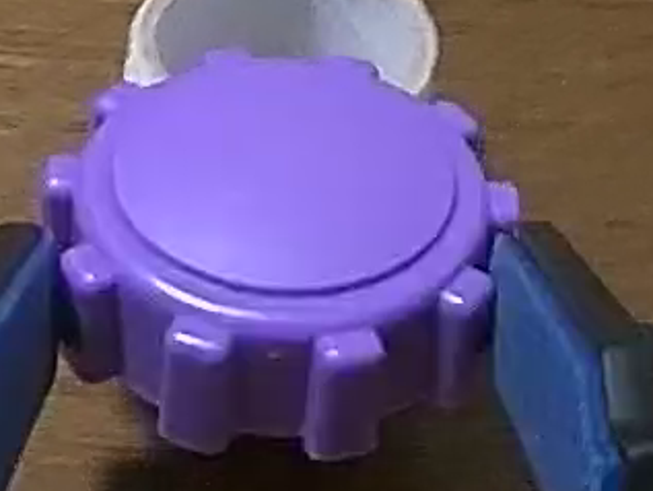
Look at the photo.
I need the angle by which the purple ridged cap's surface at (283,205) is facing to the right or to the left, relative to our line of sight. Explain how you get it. Normal (right, down, forward): (0.06, -0.65, -0.76)
Result: 3 degrees to the right.
